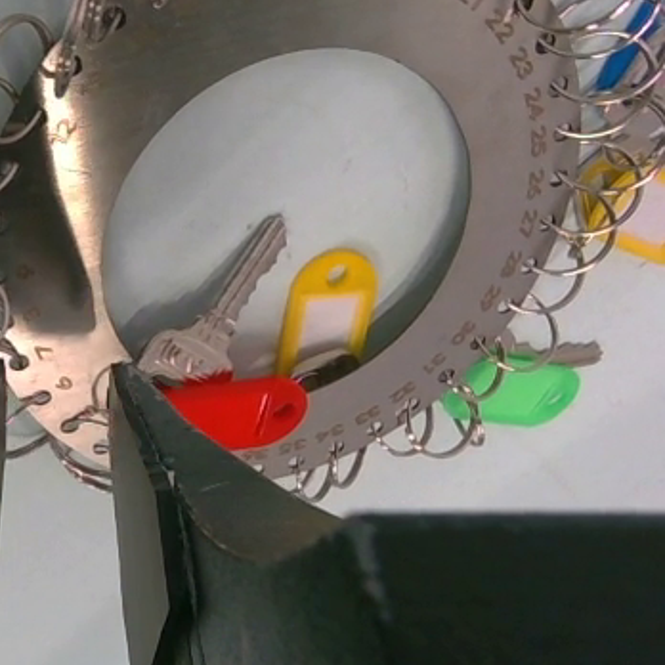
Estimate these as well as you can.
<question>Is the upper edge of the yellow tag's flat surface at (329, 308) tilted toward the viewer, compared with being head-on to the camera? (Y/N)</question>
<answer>Y</answer>
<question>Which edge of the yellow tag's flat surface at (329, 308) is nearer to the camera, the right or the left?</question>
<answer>Left</answer>
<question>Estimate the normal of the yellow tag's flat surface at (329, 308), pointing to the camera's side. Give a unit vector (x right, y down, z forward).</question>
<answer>x=0.45, y=0.52, z=-0.73</answer>
